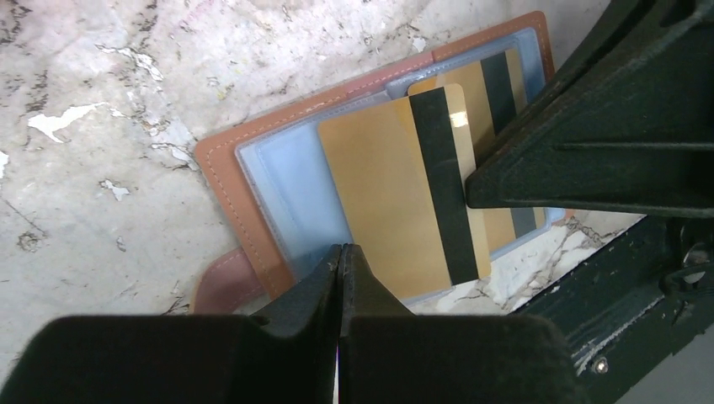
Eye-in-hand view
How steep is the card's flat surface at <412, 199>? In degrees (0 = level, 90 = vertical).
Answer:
19 degrees
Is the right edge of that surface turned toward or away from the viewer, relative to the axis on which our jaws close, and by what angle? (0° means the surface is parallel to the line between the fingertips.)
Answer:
Away from the viewer by 3 degrees
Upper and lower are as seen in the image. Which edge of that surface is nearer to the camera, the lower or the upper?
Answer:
The upper edge
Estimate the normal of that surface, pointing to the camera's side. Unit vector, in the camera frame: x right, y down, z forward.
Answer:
(0.05, 0.32, -0.95)
